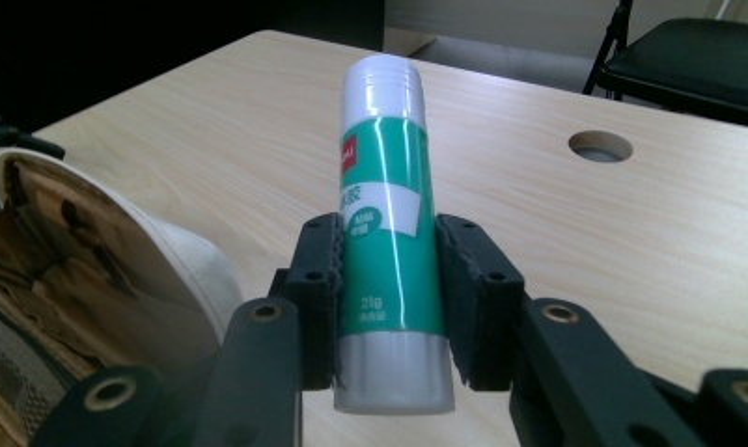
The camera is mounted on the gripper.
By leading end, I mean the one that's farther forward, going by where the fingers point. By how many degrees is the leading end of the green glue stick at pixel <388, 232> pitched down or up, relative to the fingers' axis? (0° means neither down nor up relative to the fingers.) 44° up
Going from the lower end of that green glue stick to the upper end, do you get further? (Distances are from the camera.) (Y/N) Y
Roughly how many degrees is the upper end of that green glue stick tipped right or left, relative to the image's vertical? 4° left
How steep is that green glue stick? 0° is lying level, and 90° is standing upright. 18°
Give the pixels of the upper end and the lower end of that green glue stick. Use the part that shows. <375, 54> and <400, 414>
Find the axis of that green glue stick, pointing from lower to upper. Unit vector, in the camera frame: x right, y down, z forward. [-0.04, -0.88, 0.47]
